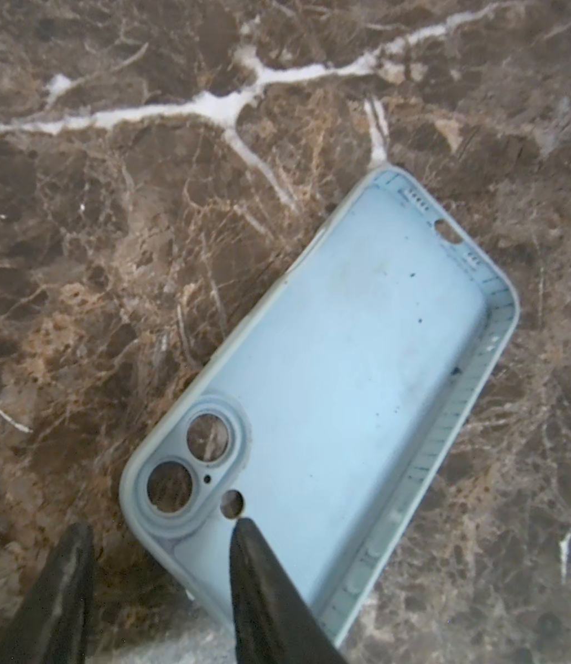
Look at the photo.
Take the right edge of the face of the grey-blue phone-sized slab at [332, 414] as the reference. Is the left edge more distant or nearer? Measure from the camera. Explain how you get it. Normal (right, down, forward): [0.48, -0.19, -0.86]
Result: nearer
